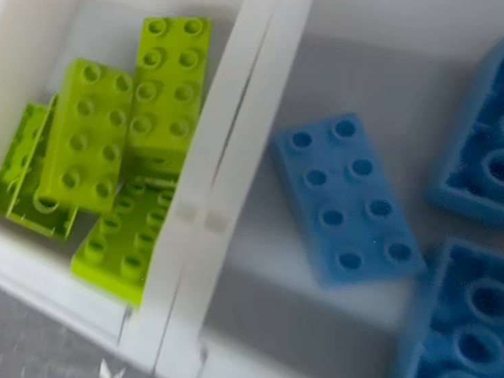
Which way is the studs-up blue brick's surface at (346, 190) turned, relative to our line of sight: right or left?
Right.
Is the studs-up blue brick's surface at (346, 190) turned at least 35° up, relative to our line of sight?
No.
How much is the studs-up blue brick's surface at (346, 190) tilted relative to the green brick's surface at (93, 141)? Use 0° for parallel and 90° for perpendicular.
32°.
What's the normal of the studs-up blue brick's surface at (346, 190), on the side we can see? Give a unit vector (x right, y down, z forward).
(0.08, -0.25, -0.97)
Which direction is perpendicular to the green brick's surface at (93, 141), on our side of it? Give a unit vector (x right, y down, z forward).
(0.59, -0.09, -0.80)
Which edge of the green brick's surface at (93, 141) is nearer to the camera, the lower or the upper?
Lower.
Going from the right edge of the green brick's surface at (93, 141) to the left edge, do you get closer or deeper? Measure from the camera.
Closer.
